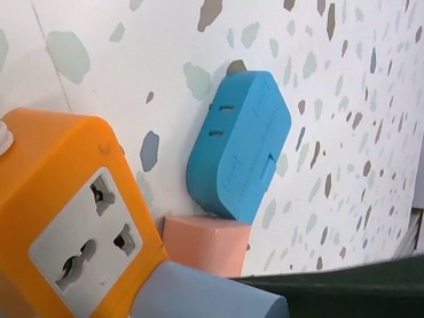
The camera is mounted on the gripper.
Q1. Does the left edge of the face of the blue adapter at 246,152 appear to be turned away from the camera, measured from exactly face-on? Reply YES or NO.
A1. NO

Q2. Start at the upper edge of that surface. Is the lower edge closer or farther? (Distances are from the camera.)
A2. farther

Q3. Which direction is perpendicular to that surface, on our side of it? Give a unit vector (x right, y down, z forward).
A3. (0.85, 0.11, -0.51)

